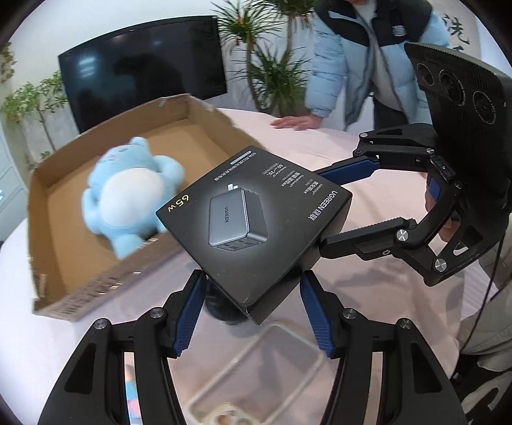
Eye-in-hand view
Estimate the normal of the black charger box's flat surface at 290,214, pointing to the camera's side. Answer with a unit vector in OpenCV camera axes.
[-0.11, -0.61, -0.79]

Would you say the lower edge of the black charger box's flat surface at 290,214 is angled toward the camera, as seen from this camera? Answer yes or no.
yes

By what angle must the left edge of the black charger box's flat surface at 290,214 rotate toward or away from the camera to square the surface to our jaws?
turn it toward the camera by 8°

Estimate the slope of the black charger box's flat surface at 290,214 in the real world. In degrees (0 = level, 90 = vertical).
10°

